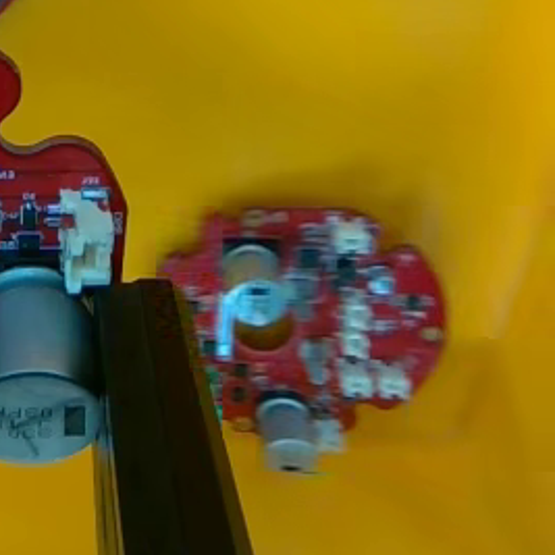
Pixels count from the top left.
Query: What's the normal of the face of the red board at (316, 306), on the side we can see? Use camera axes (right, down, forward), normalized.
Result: x=0.09, y=0.69, z=-0.72
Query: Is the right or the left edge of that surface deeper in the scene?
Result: Right
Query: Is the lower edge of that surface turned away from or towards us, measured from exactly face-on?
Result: Away
